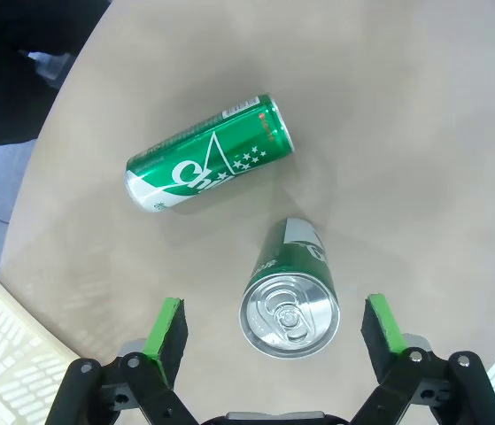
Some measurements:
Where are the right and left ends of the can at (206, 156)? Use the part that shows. (283, 120) and (130, 196)
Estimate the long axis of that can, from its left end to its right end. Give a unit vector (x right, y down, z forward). (0.90, -0.40, -0.17)
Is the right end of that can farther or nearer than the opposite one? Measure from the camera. nearer
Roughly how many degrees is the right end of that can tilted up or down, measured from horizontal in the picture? up by 27°
